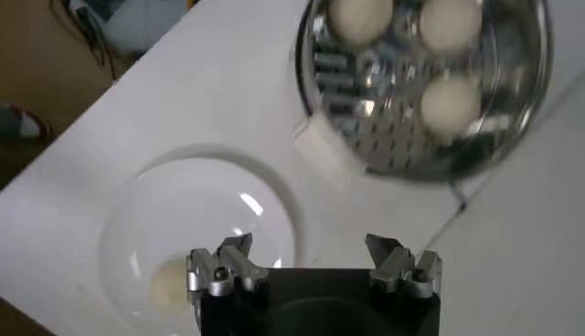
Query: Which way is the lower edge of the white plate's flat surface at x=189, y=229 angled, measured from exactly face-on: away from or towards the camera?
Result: away from the camera
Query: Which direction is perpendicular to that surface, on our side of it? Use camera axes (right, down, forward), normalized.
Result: x=0.16, y=0.08, z=-0.98
